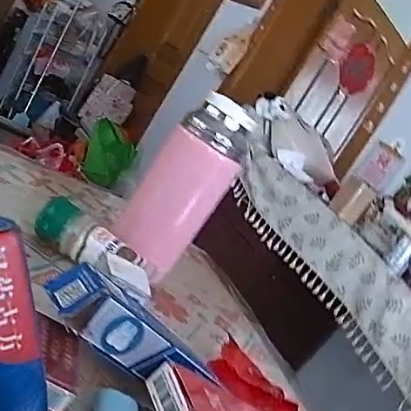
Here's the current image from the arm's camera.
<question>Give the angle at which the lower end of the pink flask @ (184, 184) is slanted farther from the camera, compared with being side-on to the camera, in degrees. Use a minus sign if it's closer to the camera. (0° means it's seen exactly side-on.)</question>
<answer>7</answer>
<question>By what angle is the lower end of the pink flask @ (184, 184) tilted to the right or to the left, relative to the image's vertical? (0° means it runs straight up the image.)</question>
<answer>to the left by 34 degrees</answer>
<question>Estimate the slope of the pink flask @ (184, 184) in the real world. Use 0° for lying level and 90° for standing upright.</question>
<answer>87 degrees</answer>
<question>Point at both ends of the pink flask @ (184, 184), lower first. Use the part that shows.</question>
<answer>(129, 265) and (237, 103)</answer>
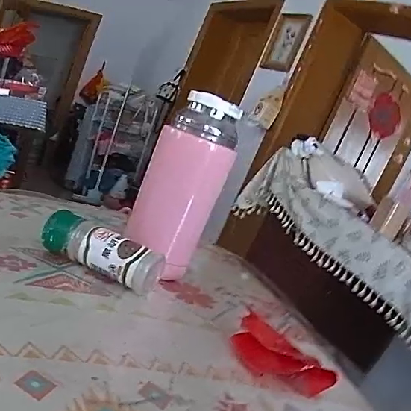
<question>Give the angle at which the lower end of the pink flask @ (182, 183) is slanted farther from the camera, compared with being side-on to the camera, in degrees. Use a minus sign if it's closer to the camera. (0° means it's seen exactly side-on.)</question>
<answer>4</answer>
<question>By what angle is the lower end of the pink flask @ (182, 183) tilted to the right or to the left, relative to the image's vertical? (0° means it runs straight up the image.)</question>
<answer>to the left by 20 degrees</answer>
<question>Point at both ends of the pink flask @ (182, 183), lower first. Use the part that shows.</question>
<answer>(150, 274) and (215, 95)</answer>
